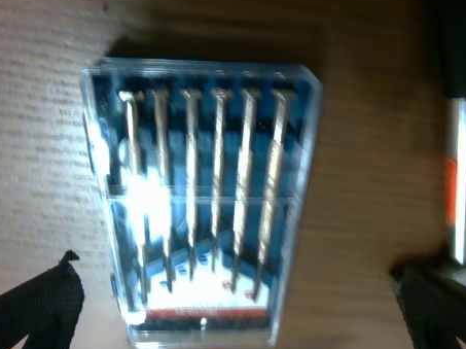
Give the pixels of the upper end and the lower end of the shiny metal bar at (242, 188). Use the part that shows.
(250, 88) and (233, 291)

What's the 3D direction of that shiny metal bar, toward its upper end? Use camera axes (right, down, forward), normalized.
x=0.05, y=-0.84, z=-0.55

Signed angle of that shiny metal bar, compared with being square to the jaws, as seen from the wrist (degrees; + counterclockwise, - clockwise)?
-3

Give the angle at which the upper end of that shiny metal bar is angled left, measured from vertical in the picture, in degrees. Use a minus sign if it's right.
-5

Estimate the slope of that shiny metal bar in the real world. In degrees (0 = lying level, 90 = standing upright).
3°

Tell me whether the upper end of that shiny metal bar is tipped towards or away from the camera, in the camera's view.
towards

